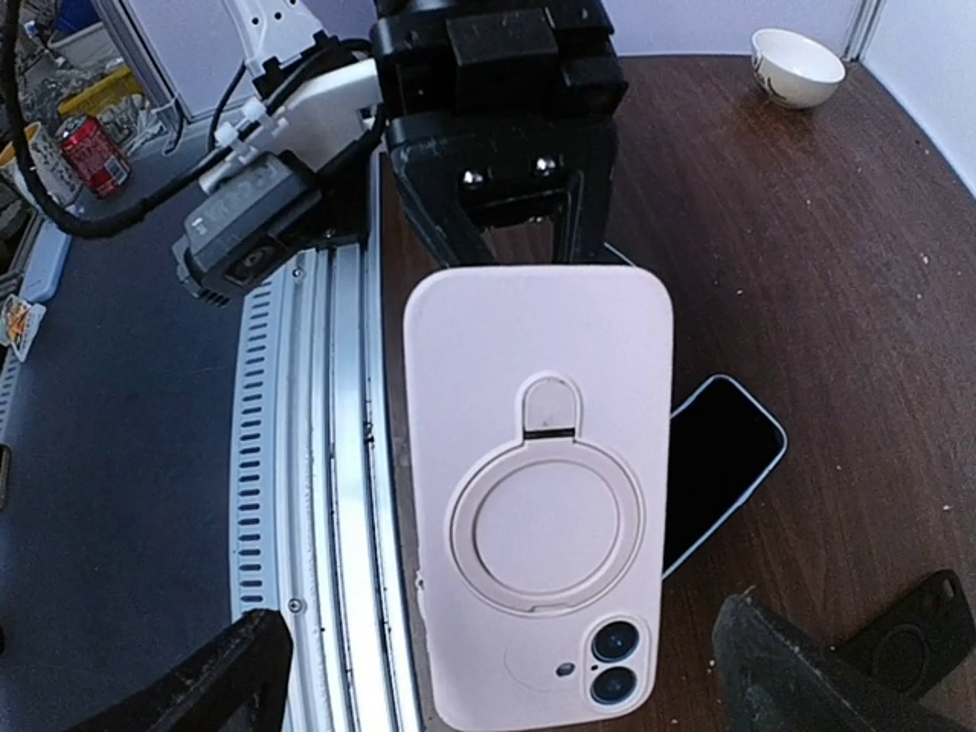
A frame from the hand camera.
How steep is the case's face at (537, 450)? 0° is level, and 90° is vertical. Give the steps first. Normal (right, down, forward): x=0.12, y=0.12, z=-0.99
Up: x=-0.09, y=-0.44, z=-0.89
Result: 35 degrees
